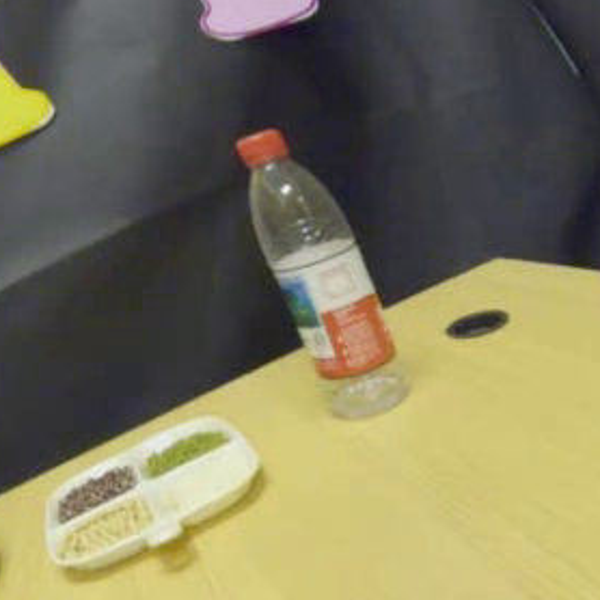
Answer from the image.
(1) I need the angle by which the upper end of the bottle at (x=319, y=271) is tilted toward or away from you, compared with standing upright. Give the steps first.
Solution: Ends: upper (x=253, y=133); lower (x=373, y=414)
Axis, lower to upper (right, down, forward): (-0.32, -0.94, -0.10)
Up: (-0.37, -0.91, -0.20)
Result: 6° away from me.
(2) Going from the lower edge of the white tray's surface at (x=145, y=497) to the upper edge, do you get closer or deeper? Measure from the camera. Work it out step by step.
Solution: Normal (right, down, forward): (-0.37, -0.90, -0.22)
Result: Deeper.
